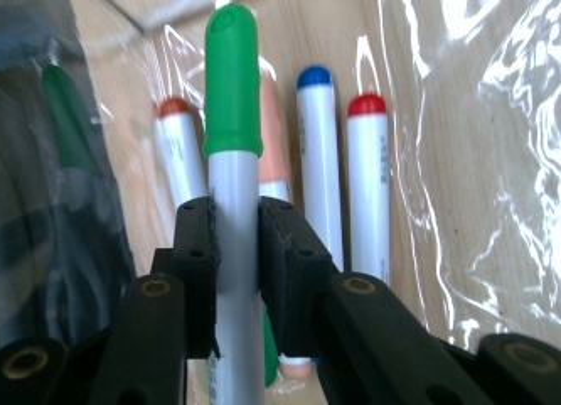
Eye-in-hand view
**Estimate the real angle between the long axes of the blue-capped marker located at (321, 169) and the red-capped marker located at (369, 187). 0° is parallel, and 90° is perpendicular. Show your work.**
Ends: upper (311, 66); lower (331, 269)
Axis, lower to upper (right, down, forward): [-0.09, -1.00, 0.00]
Other ends: upper (368, 92); lower (369, 281)
Other axis, lower to upper: [-0.01, -1.00, -0.02]
Result: 5°

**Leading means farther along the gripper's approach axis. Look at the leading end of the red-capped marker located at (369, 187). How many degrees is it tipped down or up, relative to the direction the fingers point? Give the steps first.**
Ends: upper (368, 92); lower (369, 281)
Axis, lower to upper (right, down, forward): [-0.01, -1.00, -0.02]
Fingers: [-0.20, -0.31, 0.93]
Result: 73° up

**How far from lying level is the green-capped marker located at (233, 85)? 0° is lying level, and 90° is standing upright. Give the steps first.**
Ends: upper (228, 4); lower (237, 157)
Axis, lower to upper (right, down, forward): [-0.06, -1.00, 0.05]
Up: [-0.09, 0.08, -0.99]
Result: 7°

